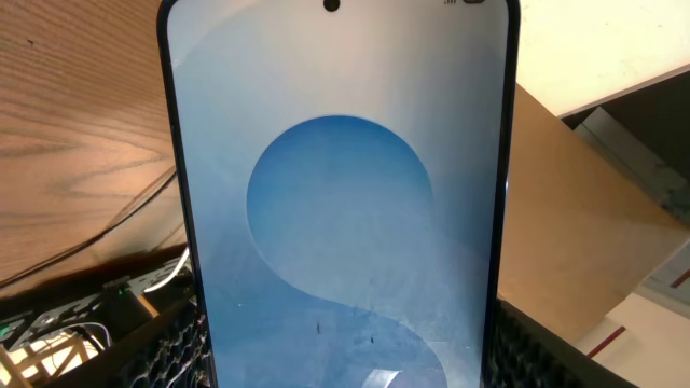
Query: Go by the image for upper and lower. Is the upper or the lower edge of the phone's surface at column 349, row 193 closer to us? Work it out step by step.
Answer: Normal (right, down, forward): x=-0.01, y=0.24, z=-0.97
Result: upper
